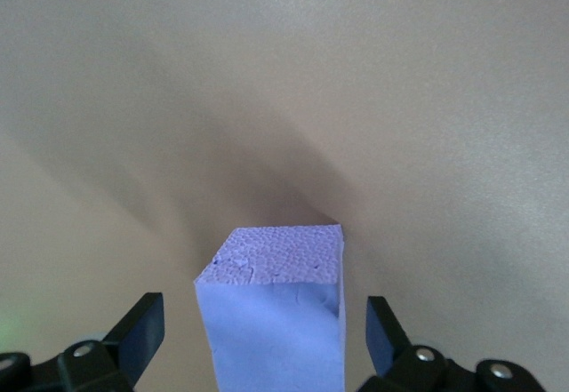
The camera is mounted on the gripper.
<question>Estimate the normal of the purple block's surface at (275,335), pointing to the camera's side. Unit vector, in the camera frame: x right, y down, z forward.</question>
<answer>[-0.09, 0.29, -0.95]</answer>
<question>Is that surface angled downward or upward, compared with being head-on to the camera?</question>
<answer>Downward.</answer>
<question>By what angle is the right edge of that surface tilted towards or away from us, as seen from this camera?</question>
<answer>8 degrees towards us.</answer>
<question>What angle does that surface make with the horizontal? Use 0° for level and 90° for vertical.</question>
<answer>5 degrees.</answer>
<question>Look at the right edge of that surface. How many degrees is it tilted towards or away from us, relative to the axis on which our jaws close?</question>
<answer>5 degrees towards us.</answer>
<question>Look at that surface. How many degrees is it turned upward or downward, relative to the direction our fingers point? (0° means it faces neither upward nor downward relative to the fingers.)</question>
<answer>10 degrees downward.</answer>
